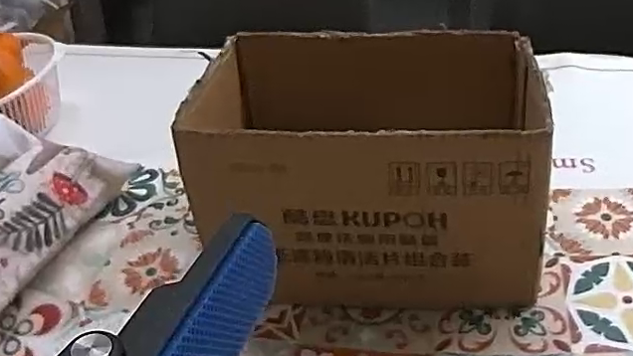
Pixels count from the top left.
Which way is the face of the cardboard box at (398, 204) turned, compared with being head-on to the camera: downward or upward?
down
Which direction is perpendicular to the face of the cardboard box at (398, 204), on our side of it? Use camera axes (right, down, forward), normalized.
(-0.18, 0.59, -0.78)
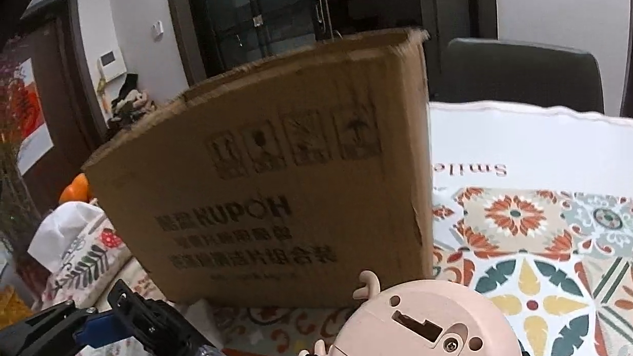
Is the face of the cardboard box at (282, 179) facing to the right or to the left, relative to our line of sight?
left
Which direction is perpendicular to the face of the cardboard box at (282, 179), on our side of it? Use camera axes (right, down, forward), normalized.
(-0.29, 0.51, -0.81)
